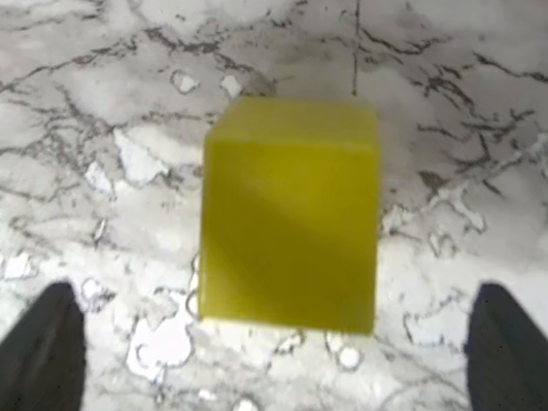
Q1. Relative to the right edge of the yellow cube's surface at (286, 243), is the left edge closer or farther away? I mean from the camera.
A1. farther away

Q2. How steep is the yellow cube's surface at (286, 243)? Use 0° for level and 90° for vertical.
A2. 3°

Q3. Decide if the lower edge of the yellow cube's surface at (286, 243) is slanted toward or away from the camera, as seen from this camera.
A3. away from the camera

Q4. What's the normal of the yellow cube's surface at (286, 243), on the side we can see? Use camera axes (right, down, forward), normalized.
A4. [-0.16, 0.34, -0.93]

